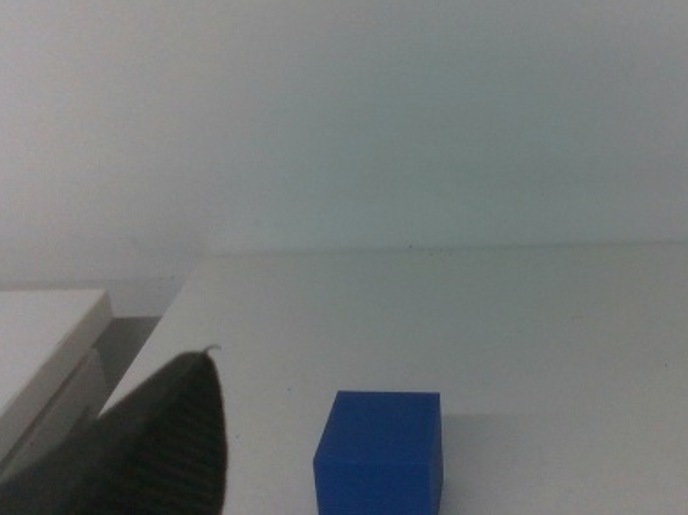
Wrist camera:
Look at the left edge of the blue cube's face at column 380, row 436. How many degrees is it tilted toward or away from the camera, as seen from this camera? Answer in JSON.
{"direction": "away", "degrees": 7}
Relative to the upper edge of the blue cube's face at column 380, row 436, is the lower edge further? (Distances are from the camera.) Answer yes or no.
No
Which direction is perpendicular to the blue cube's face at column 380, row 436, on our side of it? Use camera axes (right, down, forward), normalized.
x=-0.09, y=-0.89, z=-0.44
